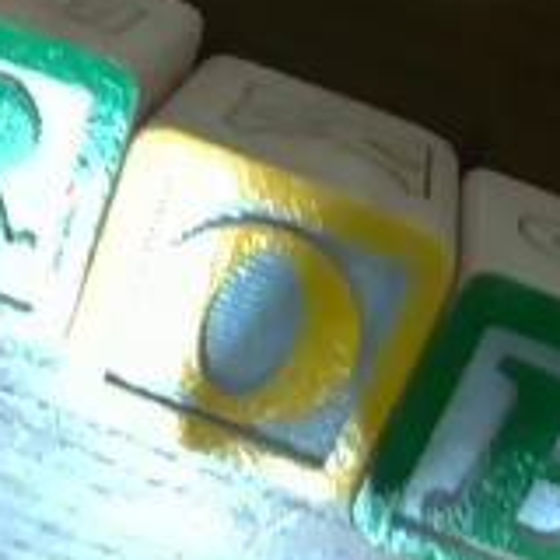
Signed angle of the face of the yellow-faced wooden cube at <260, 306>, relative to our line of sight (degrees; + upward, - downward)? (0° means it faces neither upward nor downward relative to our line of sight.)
-24

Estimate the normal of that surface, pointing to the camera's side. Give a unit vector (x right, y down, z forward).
(-0.14, 0.38, -0.92)

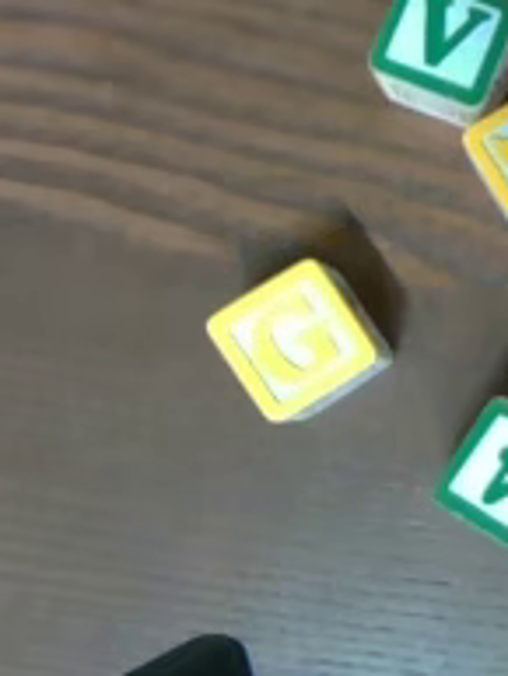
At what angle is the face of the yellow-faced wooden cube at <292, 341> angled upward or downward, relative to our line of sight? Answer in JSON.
{"direction": "up", "degrees": 2}

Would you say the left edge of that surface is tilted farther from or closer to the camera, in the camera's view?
Farther

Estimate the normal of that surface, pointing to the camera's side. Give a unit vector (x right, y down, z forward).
(-0.25, -0.04, -0.97)

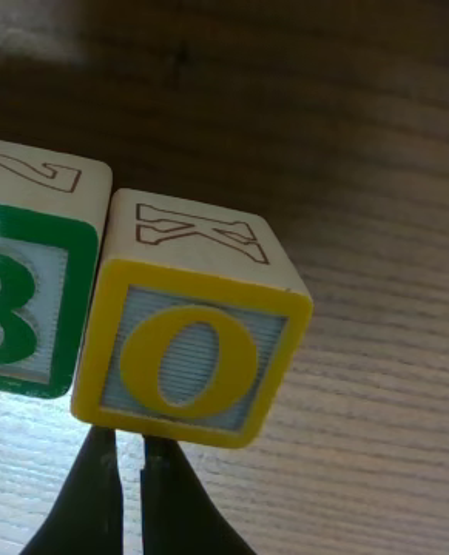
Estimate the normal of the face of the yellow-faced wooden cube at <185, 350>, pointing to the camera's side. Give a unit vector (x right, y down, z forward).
(0.16, 0.43, -0.89)

